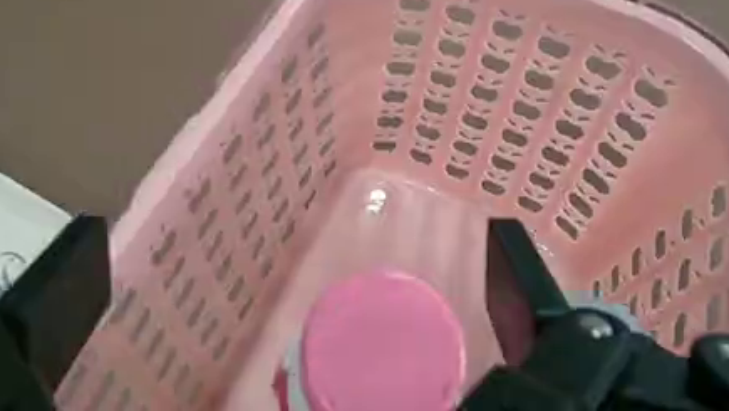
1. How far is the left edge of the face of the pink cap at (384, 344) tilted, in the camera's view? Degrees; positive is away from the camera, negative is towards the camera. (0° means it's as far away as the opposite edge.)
-7
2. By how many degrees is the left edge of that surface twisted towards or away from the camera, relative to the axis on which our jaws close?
5° towards.
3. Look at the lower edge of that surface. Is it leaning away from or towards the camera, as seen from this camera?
Towards.
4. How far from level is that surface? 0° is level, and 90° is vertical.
8°.
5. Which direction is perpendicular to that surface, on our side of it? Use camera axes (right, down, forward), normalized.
(0.10, -0.54, -0.83)
